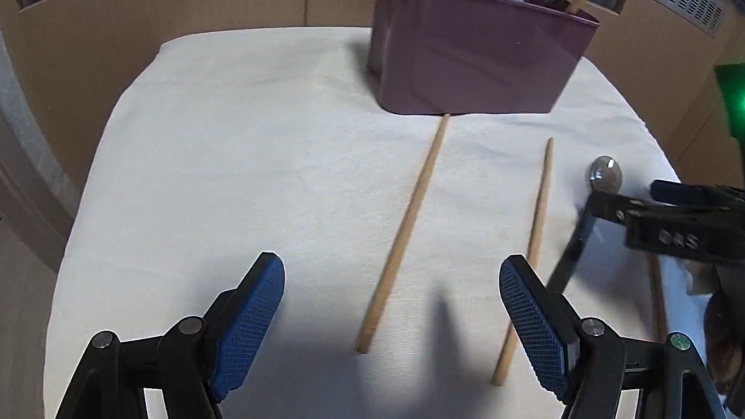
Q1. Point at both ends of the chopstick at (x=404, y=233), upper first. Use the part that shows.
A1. (x=446, y=113) and (x=358, y=352)

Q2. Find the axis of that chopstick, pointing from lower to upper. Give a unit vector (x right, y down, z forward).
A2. x=0.35, y=-0.76, z=0.55

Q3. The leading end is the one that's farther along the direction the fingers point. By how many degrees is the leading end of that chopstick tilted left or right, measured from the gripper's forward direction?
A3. right by 21°

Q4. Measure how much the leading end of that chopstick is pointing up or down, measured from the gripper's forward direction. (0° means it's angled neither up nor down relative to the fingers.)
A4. up by 31°

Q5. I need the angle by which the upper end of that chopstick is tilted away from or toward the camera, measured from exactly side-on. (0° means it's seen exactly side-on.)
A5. away from the camera by 37°

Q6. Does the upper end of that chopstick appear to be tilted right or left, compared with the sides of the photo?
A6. right

